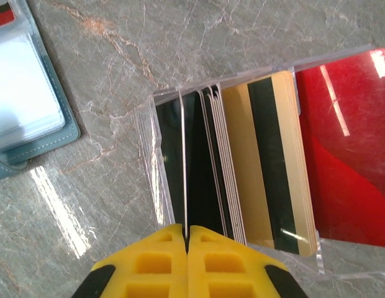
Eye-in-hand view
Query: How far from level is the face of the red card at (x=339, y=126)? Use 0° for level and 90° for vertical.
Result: 36 deg
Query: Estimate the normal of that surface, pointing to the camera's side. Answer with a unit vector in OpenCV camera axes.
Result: (-0.55, 0.18, -0.81)
